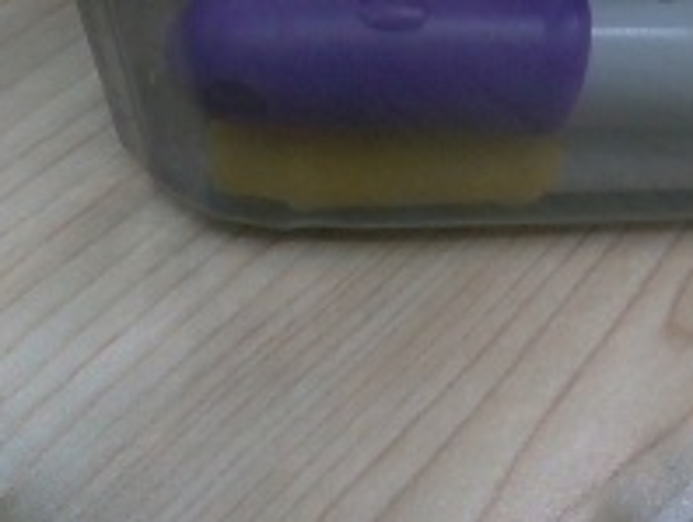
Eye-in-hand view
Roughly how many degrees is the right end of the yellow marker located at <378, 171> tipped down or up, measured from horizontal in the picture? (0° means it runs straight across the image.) down by 1°
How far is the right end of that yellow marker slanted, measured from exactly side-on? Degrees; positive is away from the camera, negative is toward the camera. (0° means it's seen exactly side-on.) 10
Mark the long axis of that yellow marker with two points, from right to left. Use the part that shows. <559, 174> and <208, 168>
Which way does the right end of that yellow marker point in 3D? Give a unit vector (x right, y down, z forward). [0.99, 0.03, 0.13]
